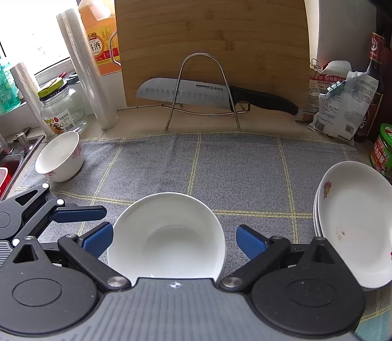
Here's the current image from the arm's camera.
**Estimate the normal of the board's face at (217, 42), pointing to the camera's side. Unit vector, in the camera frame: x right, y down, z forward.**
x=-0.13, y=0.49, z=-0.86

